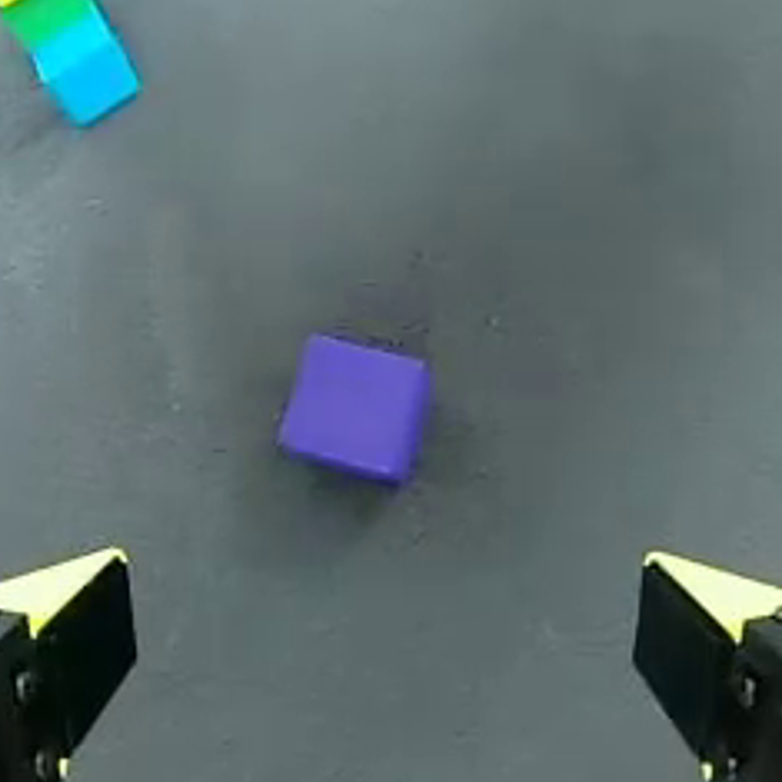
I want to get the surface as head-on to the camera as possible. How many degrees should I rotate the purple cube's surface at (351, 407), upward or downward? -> turn it down by 12 deg
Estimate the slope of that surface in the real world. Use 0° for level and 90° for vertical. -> 1 deg
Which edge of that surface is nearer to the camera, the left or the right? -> right
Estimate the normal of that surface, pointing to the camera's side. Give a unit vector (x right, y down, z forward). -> [-0.09, -0.23, -0.97]
